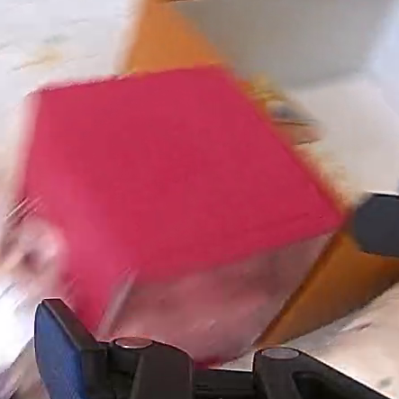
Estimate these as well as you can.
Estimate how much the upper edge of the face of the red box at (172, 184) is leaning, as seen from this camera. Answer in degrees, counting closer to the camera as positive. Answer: -44
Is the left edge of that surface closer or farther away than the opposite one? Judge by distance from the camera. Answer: closer
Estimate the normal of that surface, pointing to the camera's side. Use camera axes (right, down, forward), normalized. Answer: (0.33, -0.64, -0.69)
